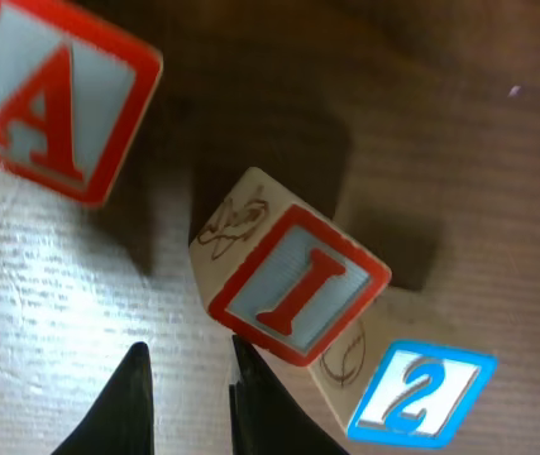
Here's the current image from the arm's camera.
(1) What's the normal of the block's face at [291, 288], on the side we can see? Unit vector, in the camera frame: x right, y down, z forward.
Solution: x=0.26, y=0.23, z=-0.94
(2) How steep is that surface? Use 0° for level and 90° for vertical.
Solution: 8°.
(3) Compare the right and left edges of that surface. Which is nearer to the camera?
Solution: Left.
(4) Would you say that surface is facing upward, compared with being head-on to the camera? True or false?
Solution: False.
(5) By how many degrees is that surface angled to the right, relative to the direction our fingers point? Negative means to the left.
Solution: 3
